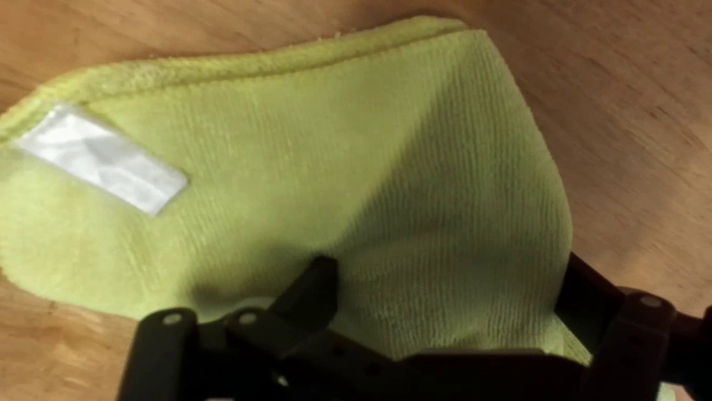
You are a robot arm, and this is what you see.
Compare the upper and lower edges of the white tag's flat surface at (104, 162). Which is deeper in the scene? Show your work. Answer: Normal (right, down, forward): x=0.13, y=0.36, z=-0.93
Result: the lower edge
